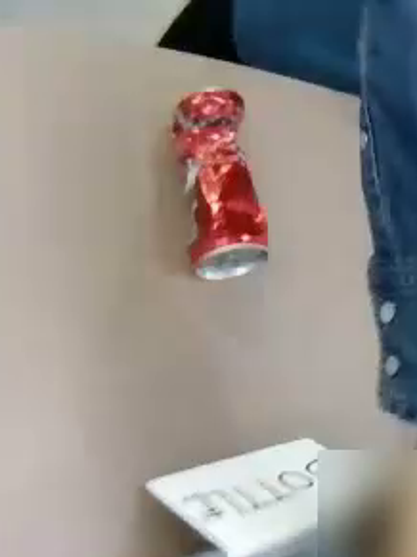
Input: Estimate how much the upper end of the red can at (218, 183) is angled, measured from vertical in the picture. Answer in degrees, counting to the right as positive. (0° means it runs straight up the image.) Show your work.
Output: Ends: upper (200, 91); lower (238, 276)
Result: -11
